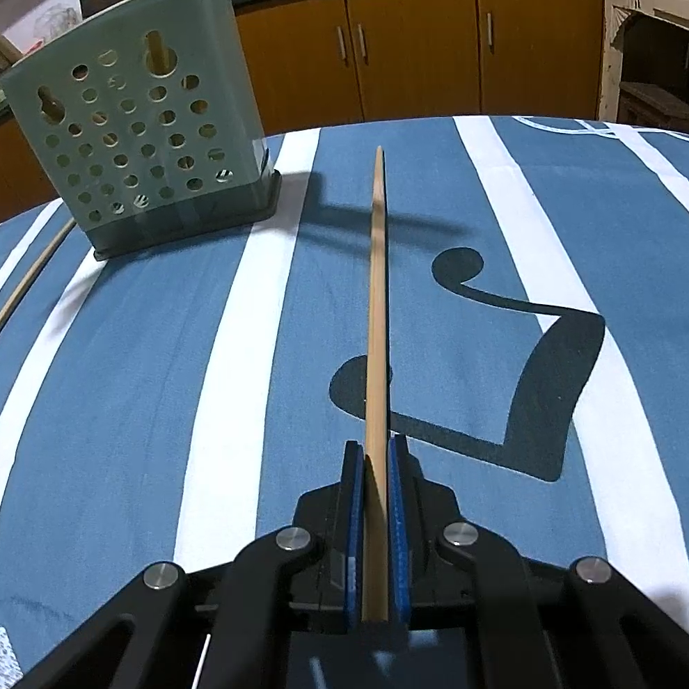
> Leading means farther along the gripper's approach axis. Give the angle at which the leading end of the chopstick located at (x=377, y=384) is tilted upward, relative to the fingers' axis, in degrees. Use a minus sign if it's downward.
32
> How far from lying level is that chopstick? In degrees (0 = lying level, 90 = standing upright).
3 degrees
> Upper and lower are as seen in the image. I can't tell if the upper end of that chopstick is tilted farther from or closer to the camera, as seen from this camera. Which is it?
farther from the camera
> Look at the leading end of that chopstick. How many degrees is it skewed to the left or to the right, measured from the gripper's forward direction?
0 degrees
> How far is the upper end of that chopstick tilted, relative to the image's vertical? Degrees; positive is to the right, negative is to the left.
0
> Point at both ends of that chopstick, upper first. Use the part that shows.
(x=378, y=147) and (x=376, y=621)
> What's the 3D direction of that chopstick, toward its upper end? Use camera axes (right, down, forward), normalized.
[0.06, -0.73, 0.68]
